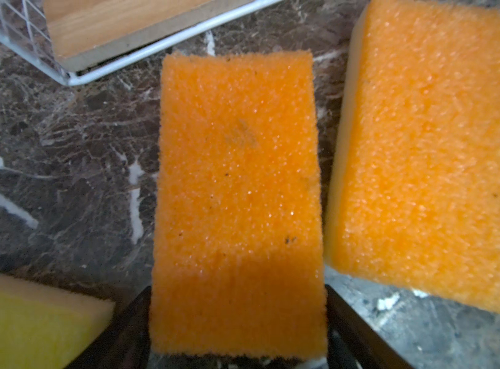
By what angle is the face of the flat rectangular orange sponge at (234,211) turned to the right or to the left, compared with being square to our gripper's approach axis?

Left by 3 degrees.

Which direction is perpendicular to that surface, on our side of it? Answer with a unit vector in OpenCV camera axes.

[0.04, -0.11, -0.99]

